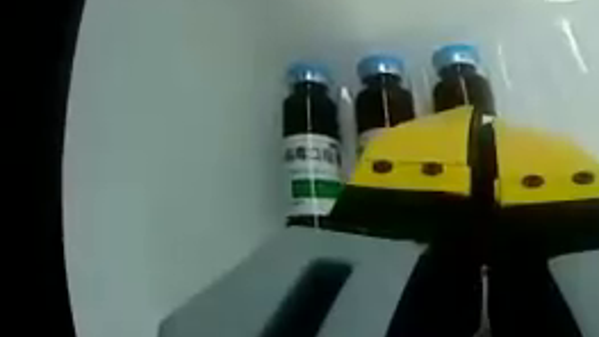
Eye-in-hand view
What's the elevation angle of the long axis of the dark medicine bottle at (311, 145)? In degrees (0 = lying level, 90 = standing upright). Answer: 6°
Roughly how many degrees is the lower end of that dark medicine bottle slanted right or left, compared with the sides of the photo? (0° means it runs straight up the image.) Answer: right by 1°
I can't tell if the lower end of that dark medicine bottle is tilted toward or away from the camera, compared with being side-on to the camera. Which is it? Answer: toward
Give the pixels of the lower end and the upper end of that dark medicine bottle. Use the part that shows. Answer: (315, 226) and (311, 64)
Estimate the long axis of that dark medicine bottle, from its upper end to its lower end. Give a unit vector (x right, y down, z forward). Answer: (-0.03, 0.94, -0.35)
